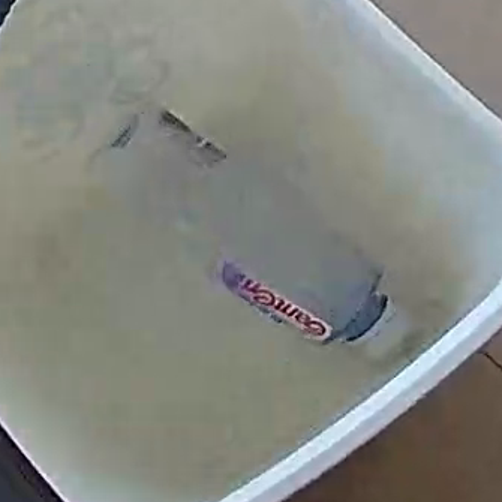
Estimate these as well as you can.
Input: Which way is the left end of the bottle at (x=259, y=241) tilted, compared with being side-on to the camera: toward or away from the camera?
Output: away from the camera
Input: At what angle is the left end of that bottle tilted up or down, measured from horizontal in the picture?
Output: up by 39 degrees
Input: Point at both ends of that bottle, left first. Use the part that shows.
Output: (x=124, y=122) and (x=405, y=346)
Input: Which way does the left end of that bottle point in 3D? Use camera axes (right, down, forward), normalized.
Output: [-0.69, -0.62, 0.37]
